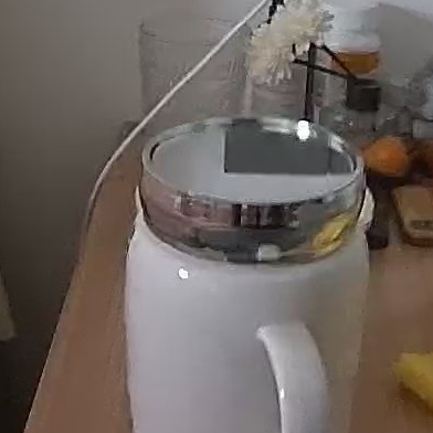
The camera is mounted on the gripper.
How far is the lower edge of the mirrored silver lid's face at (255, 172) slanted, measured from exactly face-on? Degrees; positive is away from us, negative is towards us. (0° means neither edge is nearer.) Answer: -59
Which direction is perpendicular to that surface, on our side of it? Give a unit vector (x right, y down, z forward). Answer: x=0.05, y=-0.83, z=-0.56
